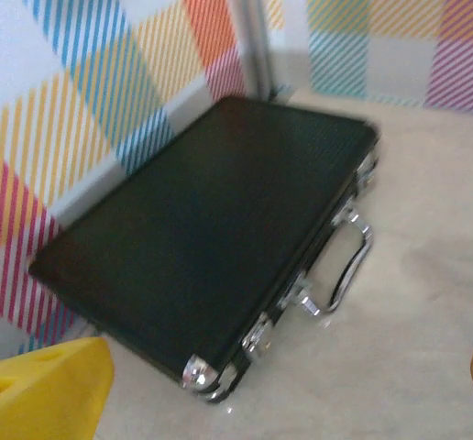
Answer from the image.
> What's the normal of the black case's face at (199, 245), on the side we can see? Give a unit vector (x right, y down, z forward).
[-0.22, -0.66, -0.72]
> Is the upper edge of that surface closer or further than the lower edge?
Further.
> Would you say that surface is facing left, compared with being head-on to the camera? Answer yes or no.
Yes.
